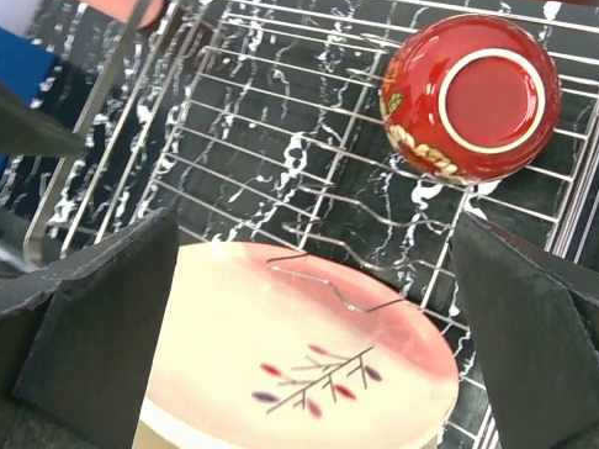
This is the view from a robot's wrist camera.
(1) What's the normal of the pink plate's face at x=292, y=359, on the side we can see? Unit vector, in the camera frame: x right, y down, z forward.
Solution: [0.19, -0.91, -0.37]
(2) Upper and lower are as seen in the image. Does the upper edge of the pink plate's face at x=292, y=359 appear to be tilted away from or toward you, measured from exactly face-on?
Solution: away
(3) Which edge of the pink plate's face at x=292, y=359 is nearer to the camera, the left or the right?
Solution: left
